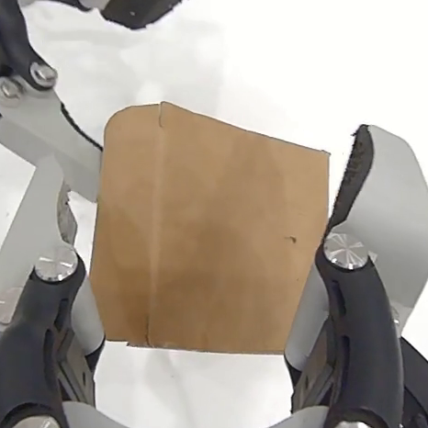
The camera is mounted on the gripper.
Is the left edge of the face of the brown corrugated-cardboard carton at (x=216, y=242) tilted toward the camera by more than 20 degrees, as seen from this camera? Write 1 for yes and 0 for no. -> 1
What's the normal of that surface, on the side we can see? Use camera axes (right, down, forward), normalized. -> x=0.48, y=-0.03, z=-0.88
